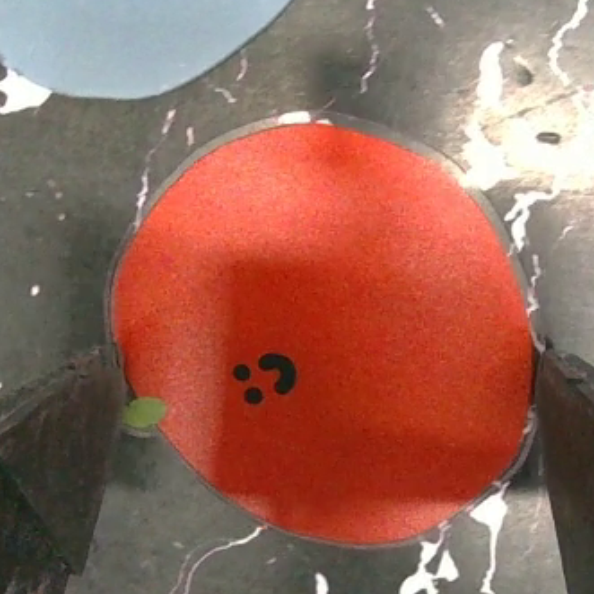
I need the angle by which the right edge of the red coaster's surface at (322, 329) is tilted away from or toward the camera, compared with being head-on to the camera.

Toward by 5°

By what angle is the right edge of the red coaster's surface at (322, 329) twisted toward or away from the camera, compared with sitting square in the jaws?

Toward by 3°

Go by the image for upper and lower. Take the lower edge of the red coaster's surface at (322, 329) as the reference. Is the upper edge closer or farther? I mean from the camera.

Closer

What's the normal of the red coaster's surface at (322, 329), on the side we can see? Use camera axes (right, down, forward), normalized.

x=-0.12, y=0.24, z=-0.96

